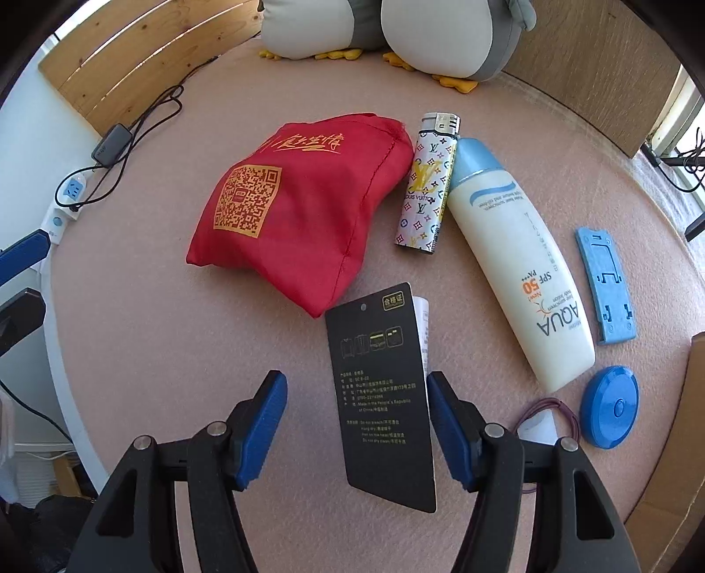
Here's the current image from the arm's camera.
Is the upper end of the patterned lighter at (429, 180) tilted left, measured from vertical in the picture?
No.

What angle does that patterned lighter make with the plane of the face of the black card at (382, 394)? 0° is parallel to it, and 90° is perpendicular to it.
9 degrees.

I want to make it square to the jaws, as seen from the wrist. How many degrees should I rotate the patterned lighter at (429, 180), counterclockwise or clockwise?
Turn it counterclockwise by 13 degrees.

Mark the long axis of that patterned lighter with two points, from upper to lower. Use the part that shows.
(442, 111) and (414, 249)

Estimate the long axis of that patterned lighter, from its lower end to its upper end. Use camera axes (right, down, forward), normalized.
x=0.22, y=-0.97, z=-0.12

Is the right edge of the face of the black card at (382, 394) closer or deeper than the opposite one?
Closer.

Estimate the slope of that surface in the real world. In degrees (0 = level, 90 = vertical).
30 degrees.

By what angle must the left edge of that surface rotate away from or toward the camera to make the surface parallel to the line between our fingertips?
Turn it toward the camera by 38 degrees.

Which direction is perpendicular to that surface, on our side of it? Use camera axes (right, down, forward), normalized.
x=-0.62, y=-0.21, z=-0.76

